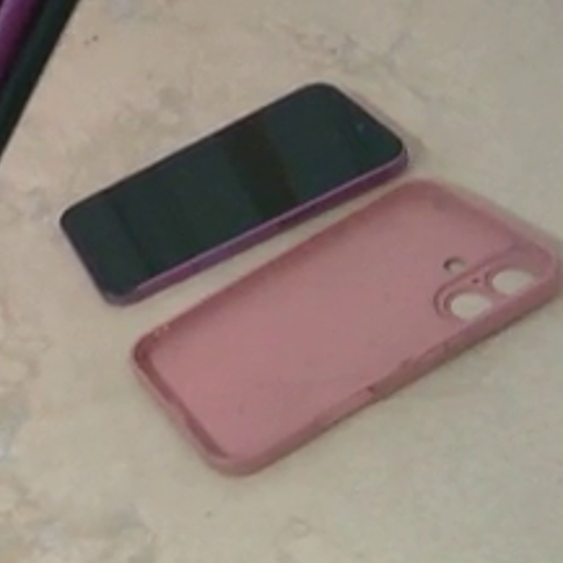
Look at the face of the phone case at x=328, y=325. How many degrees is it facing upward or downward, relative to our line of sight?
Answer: 36° up
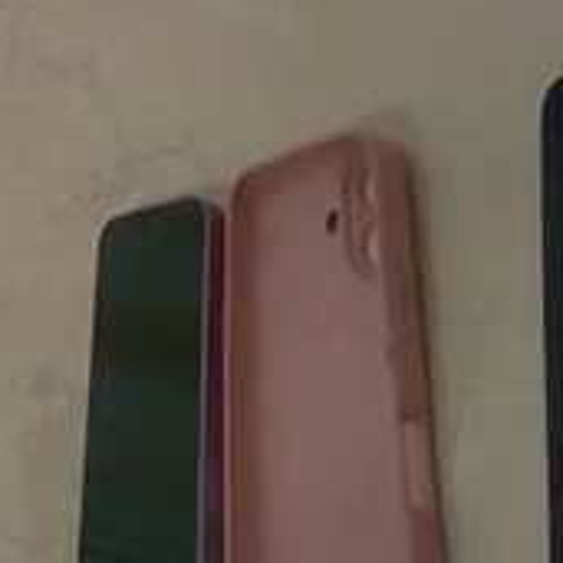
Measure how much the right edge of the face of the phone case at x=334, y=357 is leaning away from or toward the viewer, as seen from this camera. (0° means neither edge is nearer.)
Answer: 52° toward
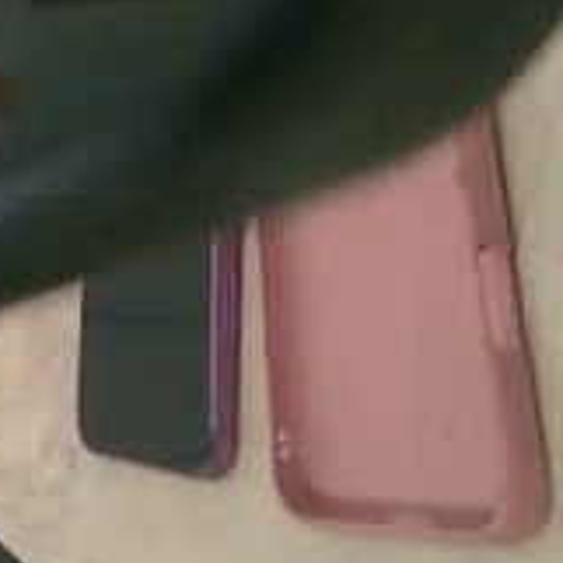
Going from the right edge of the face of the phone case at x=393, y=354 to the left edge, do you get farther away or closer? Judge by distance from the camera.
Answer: Farther away
